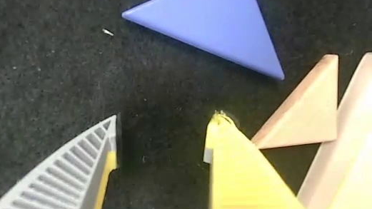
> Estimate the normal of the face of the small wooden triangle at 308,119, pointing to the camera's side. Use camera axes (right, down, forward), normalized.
x=0.27, y=0.23, z=-0.93
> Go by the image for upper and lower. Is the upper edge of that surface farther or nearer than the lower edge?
nearer
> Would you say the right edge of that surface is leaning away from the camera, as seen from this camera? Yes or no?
yes
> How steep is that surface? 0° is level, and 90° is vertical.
4°
